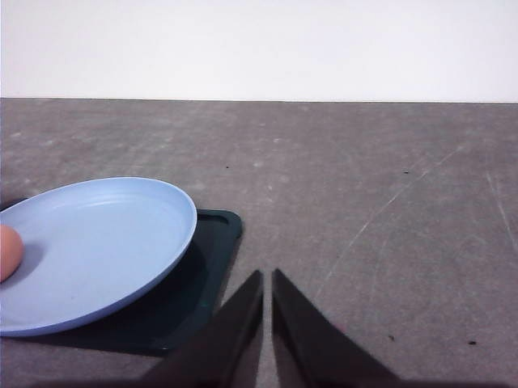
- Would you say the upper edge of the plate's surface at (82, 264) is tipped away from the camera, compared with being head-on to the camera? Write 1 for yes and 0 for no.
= 1
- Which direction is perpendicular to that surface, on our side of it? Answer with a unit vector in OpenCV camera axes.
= [-0.04, -0.84, -0.54]
